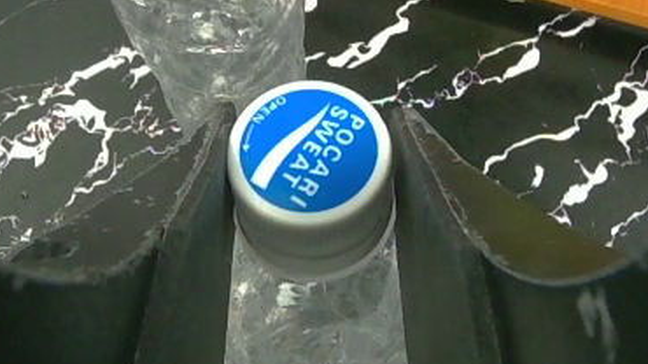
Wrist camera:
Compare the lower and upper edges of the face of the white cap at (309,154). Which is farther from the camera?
upper
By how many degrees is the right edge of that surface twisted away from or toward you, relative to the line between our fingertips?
toward by 2°
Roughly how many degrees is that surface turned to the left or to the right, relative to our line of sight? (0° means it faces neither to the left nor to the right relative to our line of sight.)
left by 4°
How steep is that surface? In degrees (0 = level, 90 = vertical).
3°
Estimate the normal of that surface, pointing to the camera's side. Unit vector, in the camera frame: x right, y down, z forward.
x=-0.04, y=-0.39, z=-0.92
